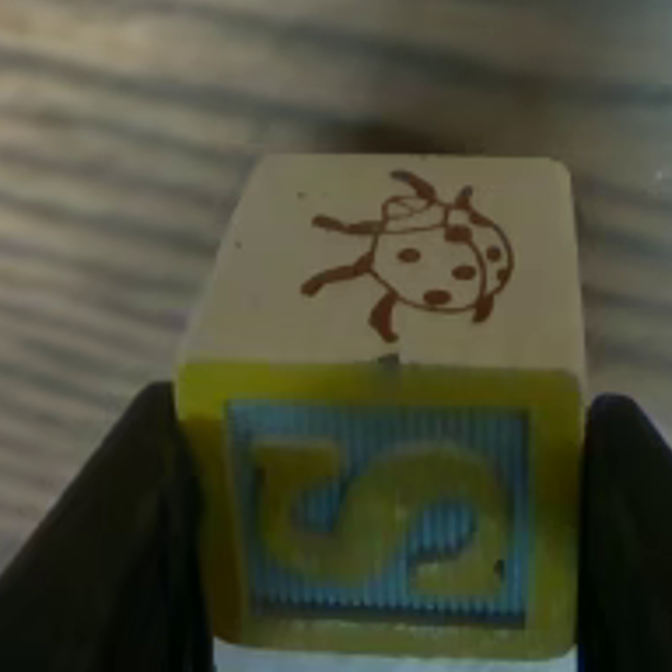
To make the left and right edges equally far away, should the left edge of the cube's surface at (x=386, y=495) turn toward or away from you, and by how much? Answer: Turn it toward me by 4 deg
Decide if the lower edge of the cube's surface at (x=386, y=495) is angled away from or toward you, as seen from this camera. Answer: Away
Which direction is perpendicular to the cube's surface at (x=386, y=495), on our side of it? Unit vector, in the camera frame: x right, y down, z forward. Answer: (-0.10, 0.46, -0.88)
